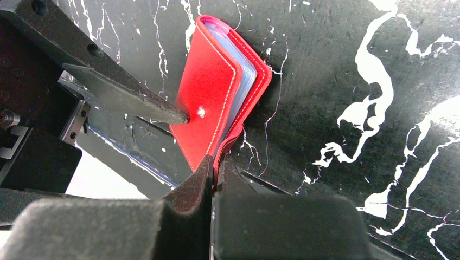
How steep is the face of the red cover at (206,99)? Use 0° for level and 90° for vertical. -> 20 degrees
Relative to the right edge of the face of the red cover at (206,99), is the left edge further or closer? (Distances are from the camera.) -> further
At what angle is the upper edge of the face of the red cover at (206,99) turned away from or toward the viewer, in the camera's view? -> toward by 8 degrees
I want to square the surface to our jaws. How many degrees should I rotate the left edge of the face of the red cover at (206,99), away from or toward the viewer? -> turn it toward the viewer by 55 degrees
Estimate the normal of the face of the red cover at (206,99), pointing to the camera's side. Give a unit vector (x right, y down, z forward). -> [-0.81, 0.13, -0.57]
